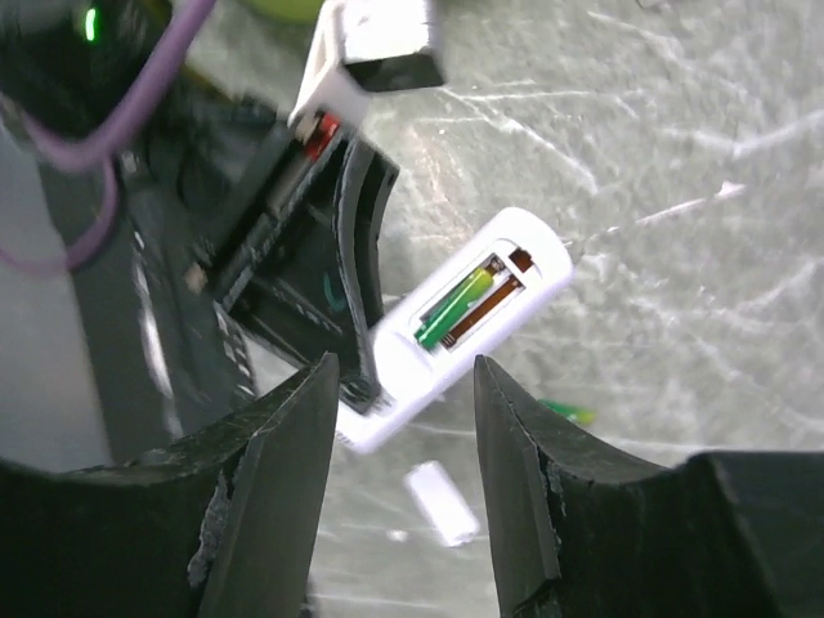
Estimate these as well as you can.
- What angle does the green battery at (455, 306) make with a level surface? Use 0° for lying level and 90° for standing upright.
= 16 degrees
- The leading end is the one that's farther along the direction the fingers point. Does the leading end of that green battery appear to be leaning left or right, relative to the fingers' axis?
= right
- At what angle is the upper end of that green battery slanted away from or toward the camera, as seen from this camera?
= 7 degrees toward
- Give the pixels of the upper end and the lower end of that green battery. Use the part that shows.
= (491, 269) and (419, 344)
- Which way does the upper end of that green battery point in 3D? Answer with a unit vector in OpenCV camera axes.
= x=0.68, y=-0.71, z=-0.18
